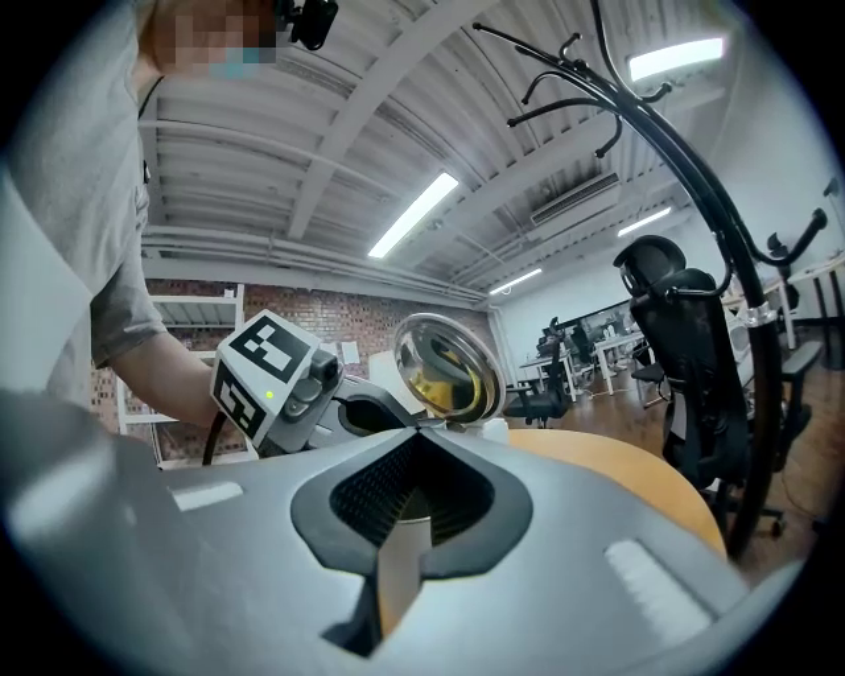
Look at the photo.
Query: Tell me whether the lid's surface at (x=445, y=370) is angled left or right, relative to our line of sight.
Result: Left
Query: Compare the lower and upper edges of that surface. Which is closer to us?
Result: Upper
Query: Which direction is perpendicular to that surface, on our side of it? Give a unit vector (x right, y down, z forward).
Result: x=-0.65, y=0.38, z=-0.66
